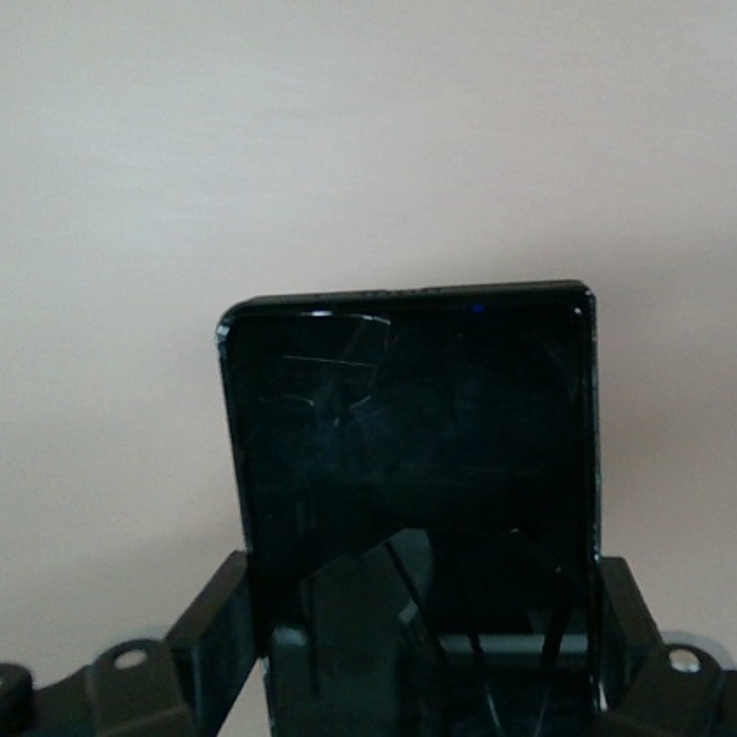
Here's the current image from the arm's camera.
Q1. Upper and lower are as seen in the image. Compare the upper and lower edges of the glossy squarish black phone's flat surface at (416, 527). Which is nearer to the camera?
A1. The upper edge

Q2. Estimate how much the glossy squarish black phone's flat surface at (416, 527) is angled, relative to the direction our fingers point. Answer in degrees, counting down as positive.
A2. 4

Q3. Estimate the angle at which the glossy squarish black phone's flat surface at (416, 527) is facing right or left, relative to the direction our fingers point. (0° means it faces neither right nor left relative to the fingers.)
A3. 3° left

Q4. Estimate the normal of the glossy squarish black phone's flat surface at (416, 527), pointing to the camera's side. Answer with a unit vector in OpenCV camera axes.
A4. x=-0.19, y=0.22, z=-0.96

